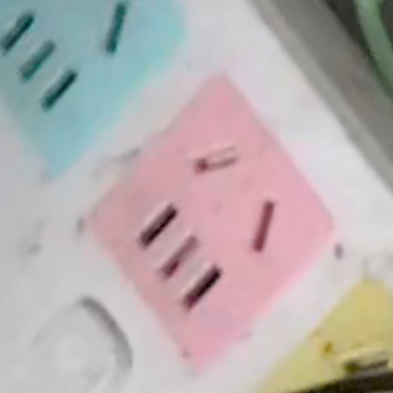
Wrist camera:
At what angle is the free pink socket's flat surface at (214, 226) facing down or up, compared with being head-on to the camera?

up by 13 degrees

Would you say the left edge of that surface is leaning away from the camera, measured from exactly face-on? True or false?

true

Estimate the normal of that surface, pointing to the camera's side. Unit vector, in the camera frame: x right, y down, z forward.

[-0.64, -0.19, -0.74]

